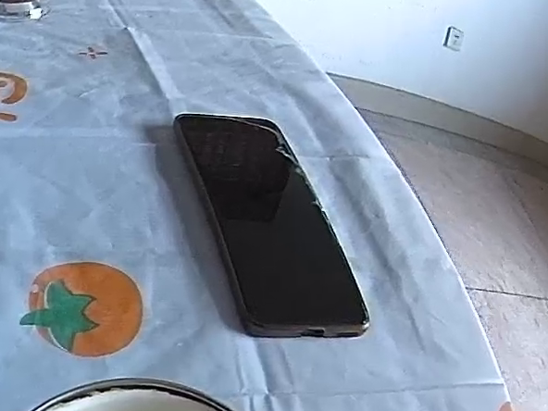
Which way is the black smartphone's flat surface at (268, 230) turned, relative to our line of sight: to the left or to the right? Right.
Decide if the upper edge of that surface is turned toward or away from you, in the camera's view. Away.
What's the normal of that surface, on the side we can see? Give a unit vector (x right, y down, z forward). (0.30, -0.73, -0.62)
